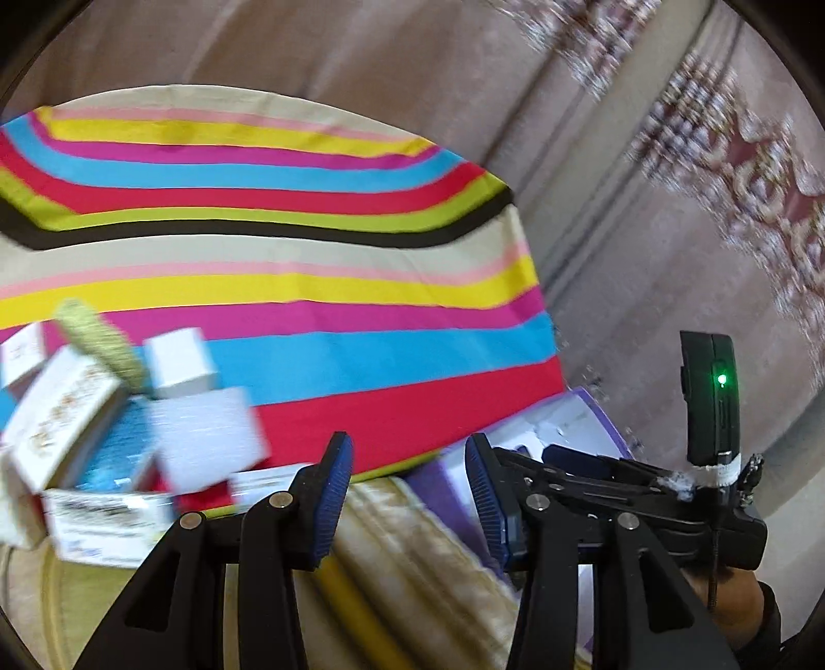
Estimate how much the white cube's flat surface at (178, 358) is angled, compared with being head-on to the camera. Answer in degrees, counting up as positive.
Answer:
38
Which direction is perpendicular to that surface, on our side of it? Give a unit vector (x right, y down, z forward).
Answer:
x=0.44, y=-0.66, z=-0.61
